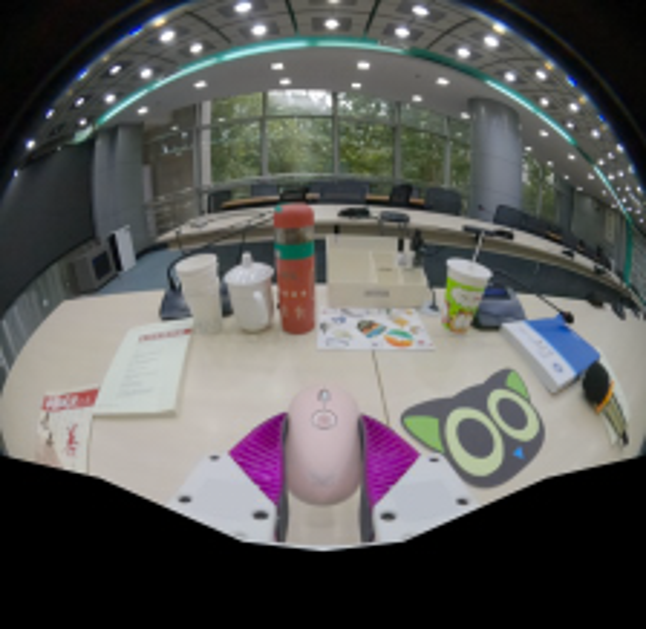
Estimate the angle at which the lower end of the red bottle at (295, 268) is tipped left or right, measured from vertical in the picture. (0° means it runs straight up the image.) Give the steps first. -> Ends: lower (297, 333); upper (293, 203)
Result: 2 degrees right
